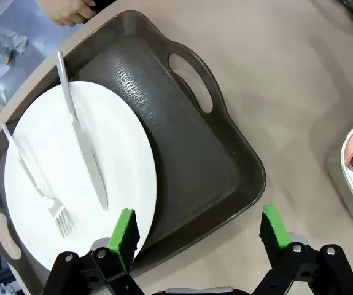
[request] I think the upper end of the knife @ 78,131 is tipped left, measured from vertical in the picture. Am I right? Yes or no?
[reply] Yes.
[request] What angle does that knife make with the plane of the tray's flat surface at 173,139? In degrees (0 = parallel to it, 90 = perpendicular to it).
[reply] 8°.
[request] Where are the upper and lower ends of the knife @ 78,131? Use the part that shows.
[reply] 57,50 and 109,209
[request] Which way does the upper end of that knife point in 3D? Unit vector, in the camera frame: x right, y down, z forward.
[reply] x=-0.39, y=-0.92, z=0.03
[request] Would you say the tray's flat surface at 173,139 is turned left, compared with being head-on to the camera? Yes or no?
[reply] Yes.
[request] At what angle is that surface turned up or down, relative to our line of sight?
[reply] 8° up.
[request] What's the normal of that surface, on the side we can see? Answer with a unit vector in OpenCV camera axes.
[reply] x=-0.21, y=-0.10, z=-0.97
